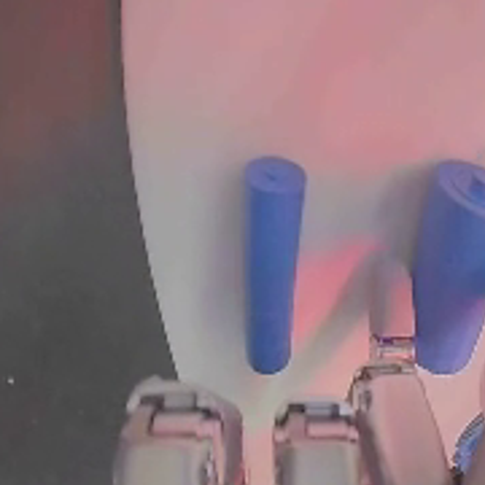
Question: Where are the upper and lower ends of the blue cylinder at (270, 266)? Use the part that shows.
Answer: (278, 158) and (269, 373)

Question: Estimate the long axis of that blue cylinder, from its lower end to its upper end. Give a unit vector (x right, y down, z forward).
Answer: (0.00, -0.83, -0.56)

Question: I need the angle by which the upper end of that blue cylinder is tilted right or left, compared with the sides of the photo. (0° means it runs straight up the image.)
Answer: 3° right

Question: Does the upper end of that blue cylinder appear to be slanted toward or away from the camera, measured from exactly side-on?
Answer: Toward

